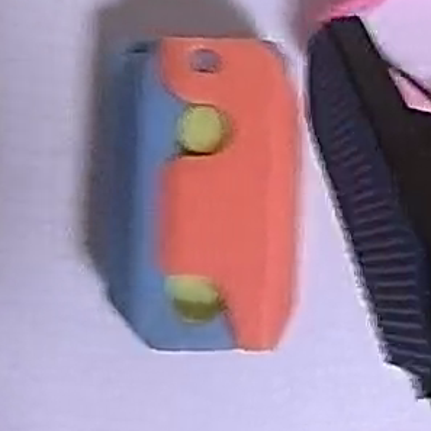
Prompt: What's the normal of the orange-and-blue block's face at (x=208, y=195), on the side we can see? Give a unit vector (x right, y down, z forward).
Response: x=0.08, y=0.12, z=-0.99

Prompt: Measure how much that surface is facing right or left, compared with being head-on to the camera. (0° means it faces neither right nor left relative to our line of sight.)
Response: 4 degrees right

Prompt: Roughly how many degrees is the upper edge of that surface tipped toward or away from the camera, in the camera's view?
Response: 6 degrees toward

